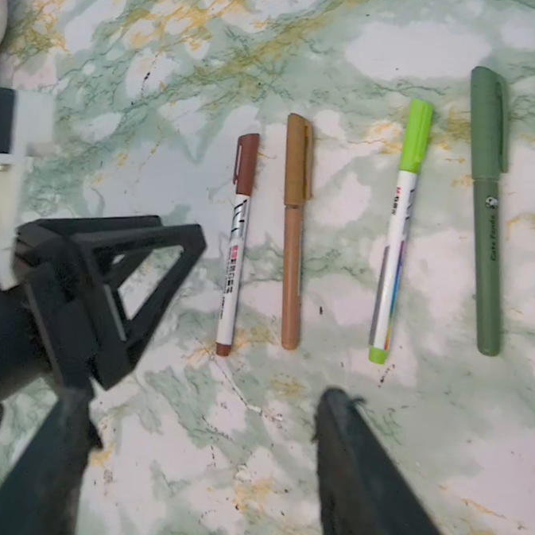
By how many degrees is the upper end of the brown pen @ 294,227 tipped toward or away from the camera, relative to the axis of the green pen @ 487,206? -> 0°
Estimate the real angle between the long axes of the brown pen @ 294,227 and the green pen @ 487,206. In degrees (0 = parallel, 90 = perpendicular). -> 1°
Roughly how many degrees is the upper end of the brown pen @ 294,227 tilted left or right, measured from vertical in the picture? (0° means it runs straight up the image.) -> 3° right
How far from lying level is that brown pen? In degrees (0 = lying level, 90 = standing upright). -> 1°
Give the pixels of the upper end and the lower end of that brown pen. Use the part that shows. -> 300,114 and 288,349
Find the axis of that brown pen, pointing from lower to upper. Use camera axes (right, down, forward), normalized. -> x=0.08, y=-1.00, z=-0.02
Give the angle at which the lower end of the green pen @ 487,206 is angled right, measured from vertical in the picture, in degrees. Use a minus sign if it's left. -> 0
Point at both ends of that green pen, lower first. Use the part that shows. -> 487,355 and 488,66
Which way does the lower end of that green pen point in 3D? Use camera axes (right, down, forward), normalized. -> x=-0.11, y=0.99, z=0.02
